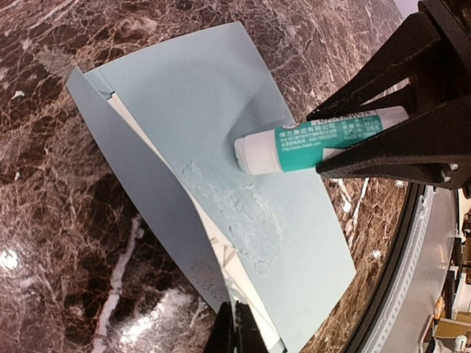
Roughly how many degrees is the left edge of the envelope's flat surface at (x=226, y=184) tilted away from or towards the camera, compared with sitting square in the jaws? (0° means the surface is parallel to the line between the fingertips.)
towards by 33 deg
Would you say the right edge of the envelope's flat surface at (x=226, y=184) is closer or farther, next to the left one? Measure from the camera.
farther
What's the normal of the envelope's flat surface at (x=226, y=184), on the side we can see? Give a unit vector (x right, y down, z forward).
(0.55, -0.05, -0.83)
